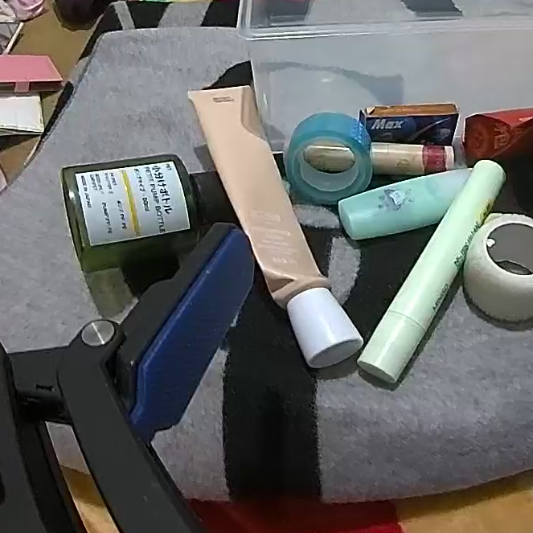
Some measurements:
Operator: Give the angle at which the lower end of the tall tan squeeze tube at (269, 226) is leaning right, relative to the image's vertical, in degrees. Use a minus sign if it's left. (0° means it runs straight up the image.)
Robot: 24
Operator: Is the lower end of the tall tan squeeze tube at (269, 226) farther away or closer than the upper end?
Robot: Closer.
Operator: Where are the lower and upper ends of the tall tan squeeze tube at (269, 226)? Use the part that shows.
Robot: (337, 362) and (215, 82)
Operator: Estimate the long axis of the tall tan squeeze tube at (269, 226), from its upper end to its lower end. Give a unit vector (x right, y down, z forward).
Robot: (0.33, 0.80, -0.50)
